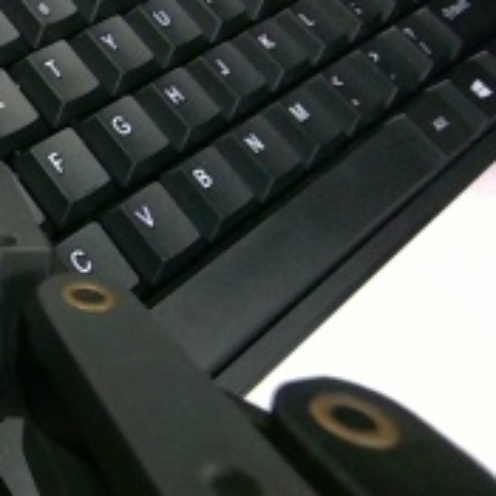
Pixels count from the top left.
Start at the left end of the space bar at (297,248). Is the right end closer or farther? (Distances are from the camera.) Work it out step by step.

Ends: right (428,133); left (183,347)
Axis, left to right (right, down, forward): x=0.53, y=-0.50, z=0.69
Result: farther

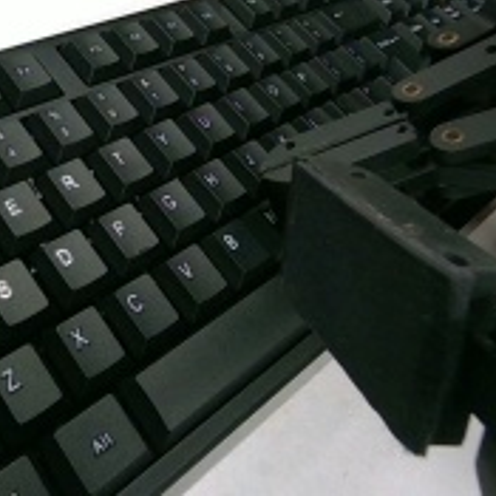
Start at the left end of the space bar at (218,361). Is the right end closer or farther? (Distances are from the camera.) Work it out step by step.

Ends: right (295,297); left (140,425)
Axis, left to right (right, down, forward): x=0.58, y=-0.43, z=0.69
Result: farther

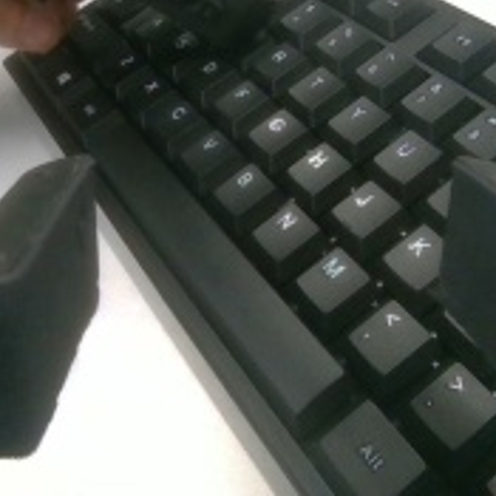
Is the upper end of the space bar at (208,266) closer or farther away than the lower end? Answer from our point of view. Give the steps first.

Ends: upper (95,127); lower (329,414)
Axis, lower to upper (right, down, forward): x=-0.57, y=-0.62, z=0.54
Result: farther away

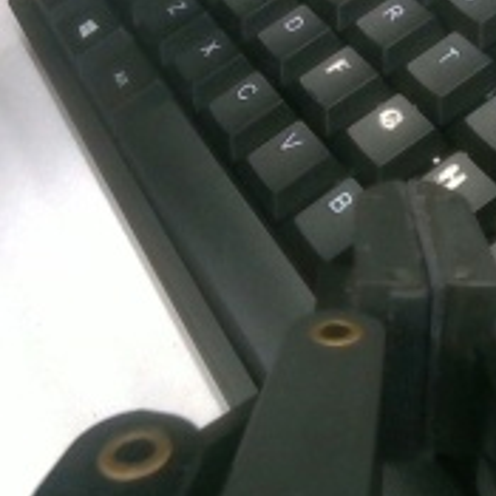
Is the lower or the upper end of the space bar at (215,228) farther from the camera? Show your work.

Ends: lower (296,357); upper (132,96)
Axis, upper to lower (right, down, forward): x=0.46, y=0.71, z=-0.53
Result: the upper end

